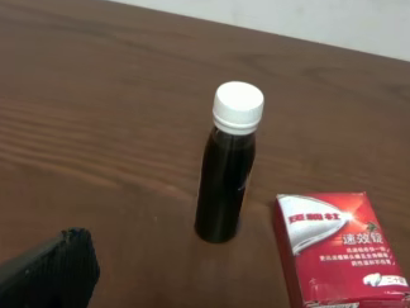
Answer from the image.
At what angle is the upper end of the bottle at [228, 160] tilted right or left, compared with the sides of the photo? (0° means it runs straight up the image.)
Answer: 11° right
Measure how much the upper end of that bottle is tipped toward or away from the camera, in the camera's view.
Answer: 42° toward the camera
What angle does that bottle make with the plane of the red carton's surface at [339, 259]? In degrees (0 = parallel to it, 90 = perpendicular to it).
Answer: 84°
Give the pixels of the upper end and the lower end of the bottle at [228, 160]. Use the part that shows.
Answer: [243, 82] and [212, 242]
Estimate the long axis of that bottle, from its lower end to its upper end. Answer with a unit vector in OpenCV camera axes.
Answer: x=0.11, y=-0.76, z=-0.64
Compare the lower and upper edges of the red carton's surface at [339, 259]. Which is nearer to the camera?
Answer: the lower edge
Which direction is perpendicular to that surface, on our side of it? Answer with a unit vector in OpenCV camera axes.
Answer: x=0.03, y=-0.72, z=-0.69
